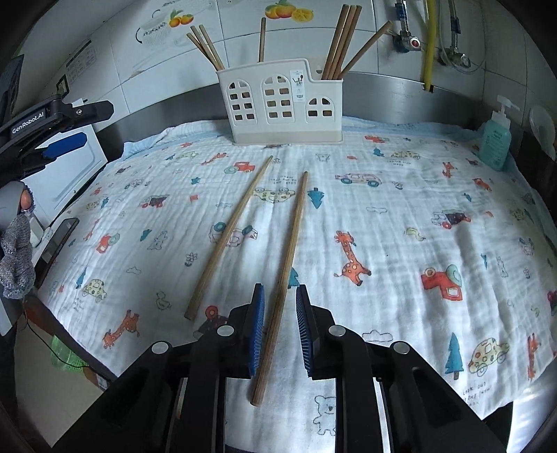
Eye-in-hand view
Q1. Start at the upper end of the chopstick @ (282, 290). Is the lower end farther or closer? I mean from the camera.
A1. Closer.

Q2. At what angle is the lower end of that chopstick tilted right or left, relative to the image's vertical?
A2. 12° left.

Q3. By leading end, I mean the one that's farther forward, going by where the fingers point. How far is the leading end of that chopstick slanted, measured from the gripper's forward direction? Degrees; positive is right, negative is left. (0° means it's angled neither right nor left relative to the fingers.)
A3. 14

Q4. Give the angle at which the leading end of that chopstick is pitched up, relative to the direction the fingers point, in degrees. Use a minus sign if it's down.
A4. 34

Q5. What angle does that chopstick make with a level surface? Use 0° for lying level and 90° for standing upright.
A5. 0°.

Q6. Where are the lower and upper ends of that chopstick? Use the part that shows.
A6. (255, 405) and (306, 171)

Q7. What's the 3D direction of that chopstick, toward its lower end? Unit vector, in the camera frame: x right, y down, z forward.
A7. x=-0.20, y=0.71, z=-0.68

